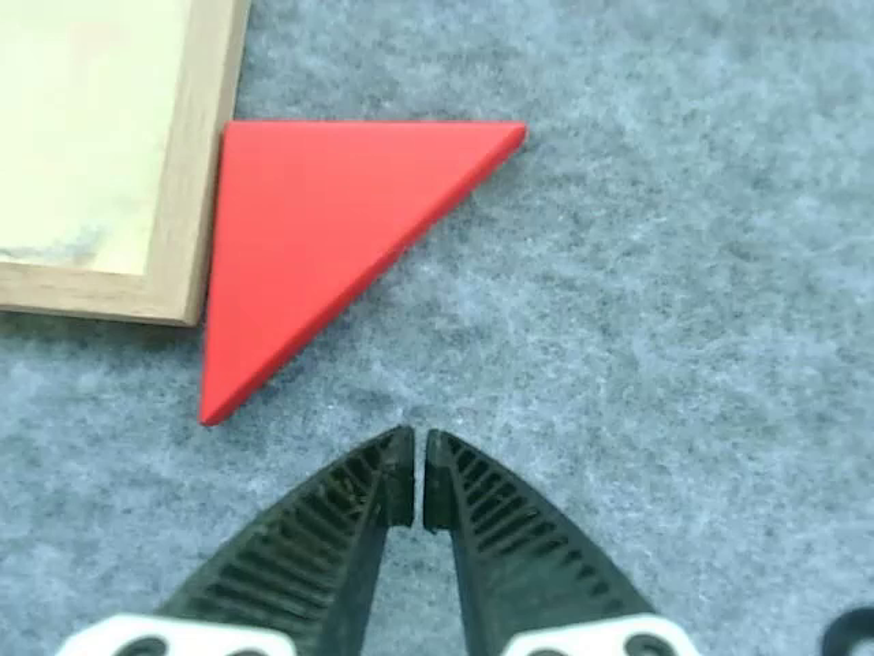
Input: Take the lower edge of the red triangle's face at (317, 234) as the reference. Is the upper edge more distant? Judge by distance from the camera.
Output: yes
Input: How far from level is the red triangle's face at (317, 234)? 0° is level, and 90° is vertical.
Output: 2°
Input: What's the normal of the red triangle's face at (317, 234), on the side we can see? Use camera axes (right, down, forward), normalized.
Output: (-0.05, -0.17, -0.98)
